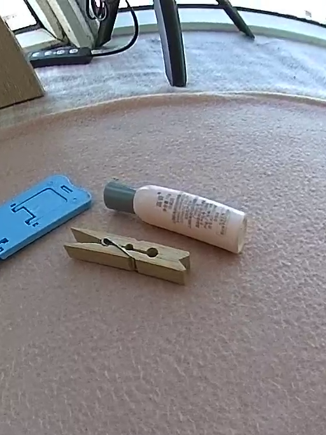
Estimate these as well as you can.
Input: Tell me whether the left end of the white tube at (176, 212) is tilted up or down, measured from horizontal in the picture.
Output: Up.
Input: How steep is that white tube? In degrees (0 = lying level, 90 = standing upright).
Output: 3°.
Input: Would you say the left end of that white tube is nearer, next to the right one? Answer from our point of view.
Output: Nope.
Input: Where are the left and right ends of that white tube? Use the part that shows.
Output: (104, 193) and (246, 237)
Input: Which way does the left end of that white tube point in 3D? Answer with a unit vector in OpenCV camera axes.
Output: [-0.90, -0.22, 0.39]
